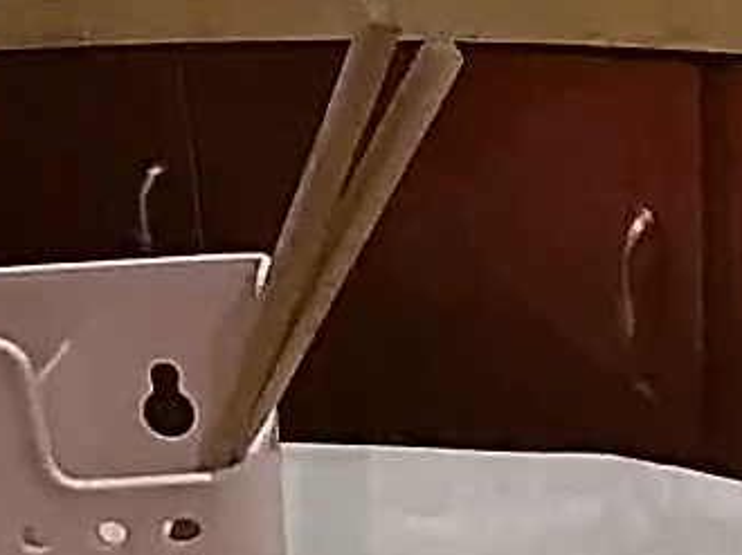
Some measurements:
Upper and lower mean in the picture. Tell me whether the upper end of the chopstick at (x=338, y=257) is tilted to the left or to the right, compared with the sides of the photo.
Right
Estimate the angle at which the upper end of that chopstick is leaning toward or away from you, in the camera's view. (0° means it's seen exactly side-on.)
40° toward
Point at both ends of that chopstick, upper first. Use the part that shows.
(x=446, y=40) and (x=227, y=474)
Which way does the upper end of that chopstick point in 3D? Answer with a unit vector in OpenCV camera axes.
[0.37, -0.69, -0.62]
